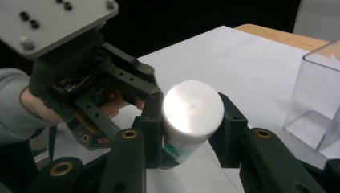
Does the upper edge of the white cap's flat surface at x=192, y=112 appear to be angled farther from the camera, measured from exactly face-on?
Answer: Yes.
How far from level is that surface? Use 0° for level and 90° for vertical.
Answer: 26 deg.
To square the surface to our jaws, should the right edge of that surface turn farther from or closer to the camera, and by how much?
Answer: Turn it 1 deg closer to the camera.
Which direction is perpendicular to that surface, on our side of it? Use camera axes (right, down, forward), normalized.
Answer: (0.03, -0.47, -0.88)
